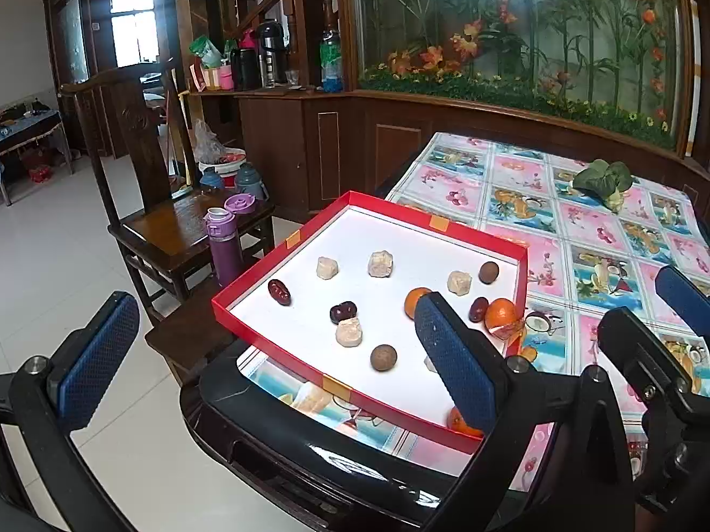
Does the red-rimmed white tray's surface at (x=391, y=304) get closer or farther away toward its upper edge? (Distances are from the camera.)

farther away

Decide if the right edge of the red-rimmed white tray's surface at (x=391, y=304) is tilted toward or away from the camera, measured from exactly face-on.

away

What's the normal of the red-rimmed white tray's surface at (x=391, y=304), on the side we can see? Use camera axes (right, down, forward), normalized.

(0.09, -0.75, -0.65)

